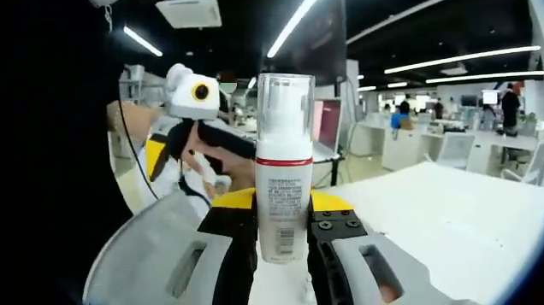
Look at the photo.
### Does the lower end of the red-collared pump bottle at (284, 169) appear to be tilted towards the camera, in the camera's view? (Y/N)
N

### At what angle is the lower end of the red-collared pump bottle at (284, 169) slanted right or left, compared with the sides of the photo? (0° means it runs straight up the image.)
left by 2 deg

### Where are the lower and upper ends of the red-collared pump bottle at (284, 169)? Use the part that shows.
(280, 263) and (287, 74)

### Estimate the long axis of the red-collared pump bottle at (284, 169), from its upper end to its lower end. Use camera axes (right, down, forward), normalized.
[-0.02, 0.96, 0.26]

